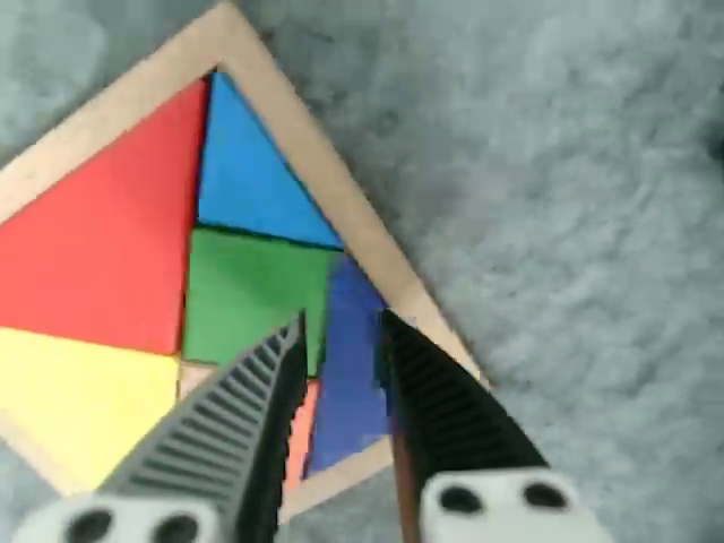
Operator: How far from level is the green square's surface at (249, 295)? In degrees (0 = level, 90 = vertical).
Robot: 1 degree
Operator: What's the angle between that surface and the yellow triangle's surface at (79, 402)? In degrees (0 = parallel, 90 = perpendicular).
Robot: 1 degree
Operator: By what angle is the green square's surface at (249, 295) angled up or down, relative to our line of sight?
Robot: Down by 25 degrees
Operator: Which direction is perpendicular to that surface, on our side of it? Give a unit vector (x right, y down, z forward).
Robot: [0.00, 0.37, -0.93]
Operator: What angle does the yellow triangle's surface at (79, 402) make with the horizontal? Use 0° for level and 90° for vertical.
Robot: 2 degrees
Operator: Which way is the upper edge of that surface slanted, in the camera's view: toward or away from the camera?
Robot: Toward
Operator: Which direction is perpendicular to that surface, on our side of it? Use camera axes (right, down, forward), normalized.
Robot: [-0.01, 0.39, -0.92]
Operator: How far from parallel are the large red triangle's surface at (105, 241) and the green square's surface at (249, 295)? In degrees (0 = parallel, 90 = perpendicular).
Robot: 0 degrees
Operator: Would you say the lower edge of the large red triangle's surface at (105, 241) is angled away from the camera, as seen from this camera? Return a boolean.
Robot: True
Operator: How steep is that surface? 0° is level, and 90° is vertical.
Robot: 2 degrees
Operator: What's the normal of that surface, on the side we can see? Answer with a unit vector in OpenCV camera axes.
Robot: [0.00, 0.37, -0.93]
